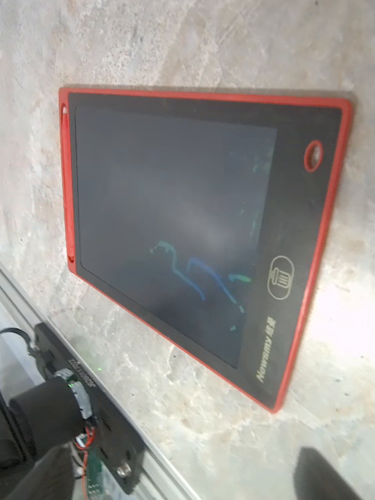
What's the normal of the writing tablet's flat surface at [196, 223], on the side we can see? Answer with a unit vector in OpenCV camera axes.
[-0.71, 0.18, -0.68]
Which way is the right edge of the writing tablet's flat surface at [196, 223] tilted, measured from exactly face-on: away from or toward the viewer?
toward the viewer
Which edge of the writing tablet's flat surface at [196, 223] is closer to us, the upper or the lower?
the upper edge
